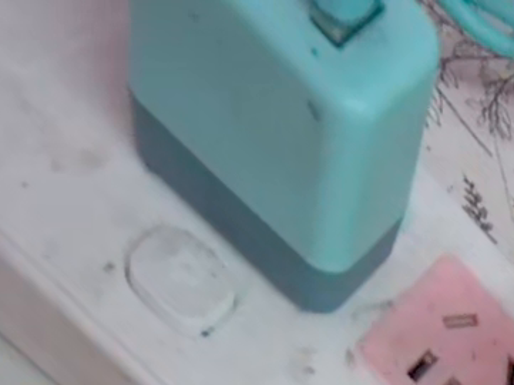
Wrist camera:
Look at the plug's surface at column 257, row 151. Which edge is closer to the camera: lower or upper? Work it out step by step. Normal (right, down, forward): x=-0.63, y=0.53, z=-0.57
Result: the upper edge
